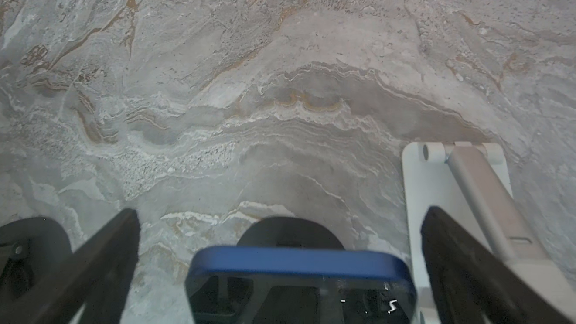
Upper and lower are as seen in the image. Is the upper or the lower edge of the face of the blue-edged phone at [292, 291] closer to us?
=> Upper.
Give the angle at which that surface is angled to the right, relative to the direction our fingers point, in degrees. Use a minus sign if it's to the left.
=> -4
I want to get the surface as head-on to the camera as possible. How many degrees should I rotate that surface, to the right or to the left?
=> Turn it right by 3 degrees.
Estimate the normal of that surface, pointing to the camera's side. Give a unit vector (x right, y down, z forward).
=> [-0.04, 0.63, -0.77]
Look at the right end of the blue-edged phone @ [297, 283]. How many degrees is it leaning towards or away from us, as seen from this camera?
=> Towards by 2 degrees.
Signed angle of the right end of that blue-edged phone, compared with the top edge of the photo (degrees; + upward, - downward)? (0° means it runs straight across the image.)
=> -1
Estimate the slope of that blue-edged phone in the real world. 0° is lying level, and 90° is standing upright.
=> 1 degree.
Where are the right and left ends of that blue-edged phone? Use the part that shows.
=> [413, 285] and [185, 281]
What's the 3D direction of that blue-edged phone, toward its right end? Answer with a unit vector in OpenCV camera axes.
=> [1.00, -0.02, -0.06]
